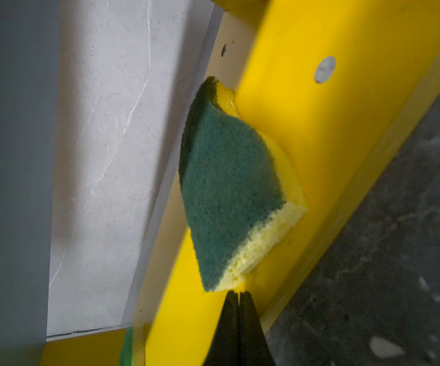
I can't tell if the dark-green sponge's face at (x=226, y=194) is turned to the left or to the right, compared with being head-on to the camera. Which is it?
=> Left
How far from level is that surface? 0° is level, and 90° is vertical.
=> 9 deg
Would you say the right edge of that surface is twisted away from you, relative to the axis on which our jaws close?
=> No
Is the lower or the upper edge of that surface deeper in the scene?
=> Upper
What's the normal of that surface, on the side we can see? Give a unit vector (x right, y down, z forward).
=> [-0.80, -0.15, -0.58]
